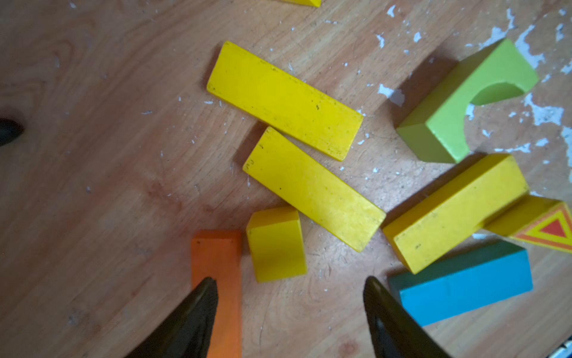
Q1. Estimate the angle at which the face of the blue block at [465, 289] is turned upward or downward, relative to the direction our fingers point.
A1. Up by 22 degrees.

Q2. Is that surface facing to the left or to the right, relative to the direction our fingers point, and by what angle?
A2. Right by 2 degrees.

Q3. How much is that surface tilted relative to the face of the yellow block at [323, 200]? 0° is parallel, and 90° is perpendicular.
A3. 1 degree.

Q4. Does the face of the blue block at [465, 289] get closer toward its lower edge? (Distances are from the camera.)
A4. No.

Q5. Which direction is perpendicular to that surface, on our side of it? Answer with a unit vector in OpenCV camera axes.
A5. [0.02, 0.11, -0.99]

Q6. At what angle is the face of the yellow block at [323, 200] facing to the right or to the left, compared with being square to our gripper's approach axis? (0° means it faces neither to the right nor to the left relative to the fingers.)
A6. Right by 1 degree.

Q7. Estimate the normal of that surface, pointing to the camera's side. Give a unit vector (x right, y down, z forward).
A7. [0.00, 0.12, -0.99]

